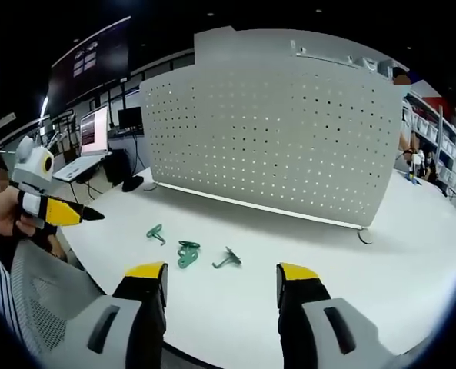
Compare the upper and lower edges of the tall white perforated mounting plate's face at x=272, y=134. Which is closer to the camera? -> Upper.
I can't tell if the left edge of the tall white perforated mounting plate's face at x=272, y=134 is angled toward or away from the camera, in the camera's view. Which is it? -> Away.
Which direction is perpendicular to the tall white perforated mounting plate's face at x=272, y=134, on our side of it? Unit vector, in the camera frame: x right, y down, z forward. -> (-0.40, 0.43, -0.81)
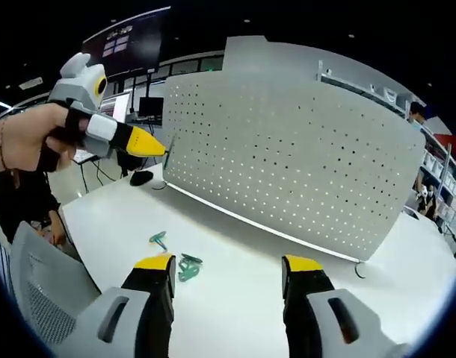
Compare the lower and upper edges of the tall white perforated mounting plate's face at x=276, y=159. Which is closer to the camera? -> Upper.
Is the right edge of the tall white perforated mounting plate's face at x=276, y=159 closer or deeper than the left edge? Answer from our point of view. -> Closer.
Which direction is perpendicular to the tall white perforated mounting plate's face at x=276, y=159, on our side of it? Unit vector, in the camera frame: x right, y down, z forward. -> (-0.49, 0.32, -0.81)
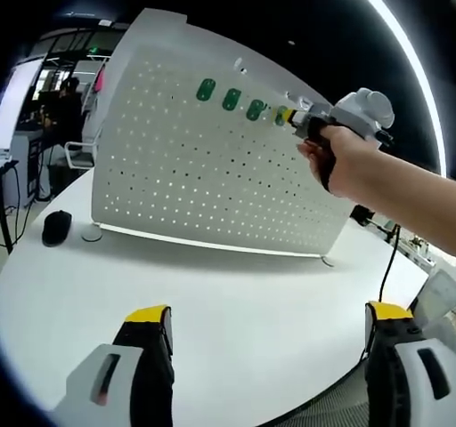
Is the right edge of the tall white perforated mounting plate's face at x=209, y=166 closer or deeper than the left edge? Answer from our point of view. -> Deeper.
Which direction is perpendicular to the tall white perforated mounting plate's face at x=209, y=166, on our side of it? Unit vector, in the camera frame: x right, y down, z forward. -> (0.25, 0.44, -0.86)
